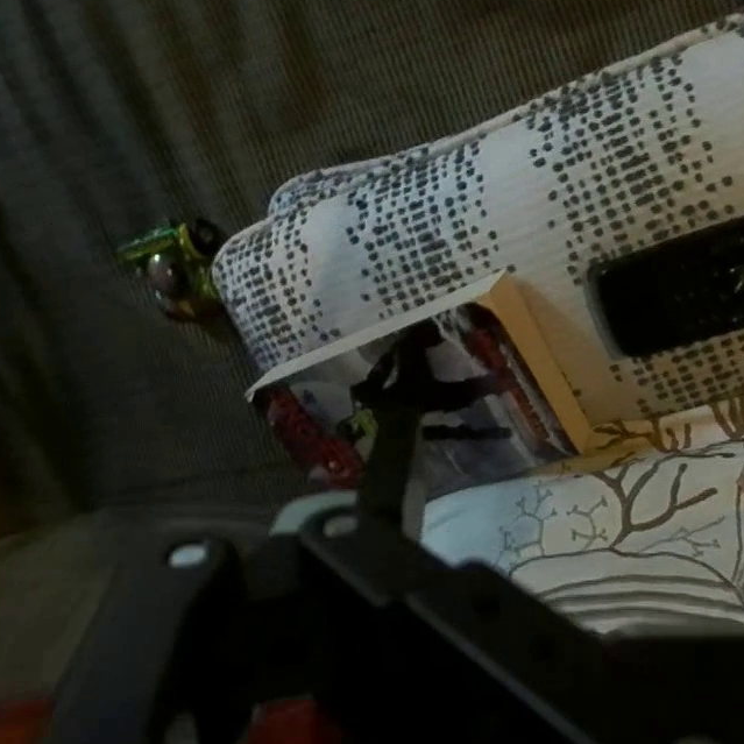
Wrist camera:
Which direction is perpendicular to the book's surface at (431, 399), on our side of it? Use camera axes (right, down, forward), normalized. (-0.37, 0.49, -0.79)
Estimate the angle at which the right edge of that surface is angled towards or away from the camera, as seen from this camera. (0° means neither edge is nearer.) 22 deg towards
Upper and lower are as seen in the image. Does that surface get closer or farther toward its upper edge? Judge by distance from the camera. Closer
